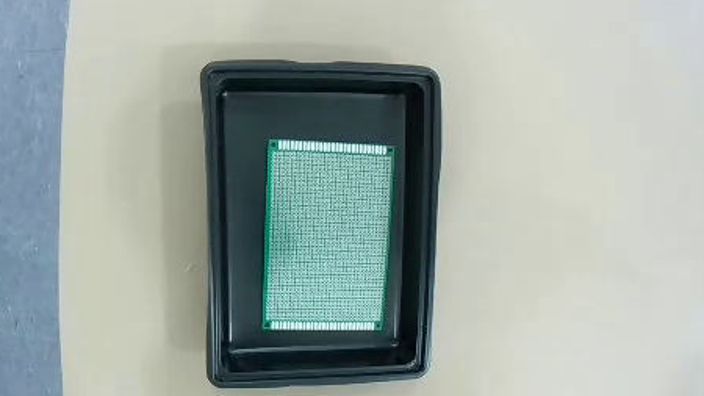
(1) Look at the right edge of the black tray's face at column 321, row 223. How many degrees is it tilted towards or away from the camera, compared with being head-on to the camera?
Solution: 10° away from the camera
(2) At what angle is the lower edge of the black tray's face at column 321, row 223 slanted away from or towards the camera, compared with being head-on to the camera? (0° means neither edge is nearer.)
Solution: 7° away from the camera
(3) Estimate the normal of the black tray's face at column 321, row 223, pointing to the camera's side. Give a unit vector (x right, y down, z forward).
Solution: [0.23, 0.08, -0.97]
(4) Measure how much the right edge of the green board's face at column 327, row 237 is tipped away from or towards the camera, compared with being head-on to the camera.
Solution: 11° away from the camera
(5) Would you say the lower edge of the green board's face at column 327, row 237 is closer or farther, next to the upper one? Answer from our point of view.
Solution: farther
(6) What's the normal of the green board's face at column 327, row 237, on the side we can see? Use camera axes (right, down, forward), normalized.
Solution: [0.23, 0.08, -0.97]
